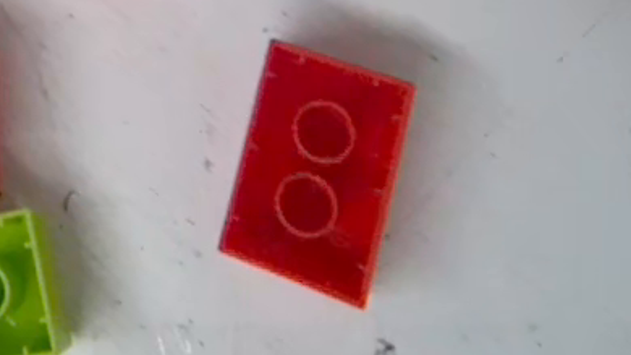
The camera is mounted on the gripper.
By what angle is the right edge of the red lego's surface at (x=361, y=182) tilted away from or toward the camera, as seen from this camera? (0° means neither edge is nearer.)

8° away

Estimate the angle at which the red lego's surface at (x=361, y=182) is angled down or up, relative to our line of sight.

3° down

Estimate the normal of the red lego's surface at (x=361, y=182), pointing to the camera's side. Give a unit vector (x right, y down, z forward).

[0.11, 0.05, -0.99]

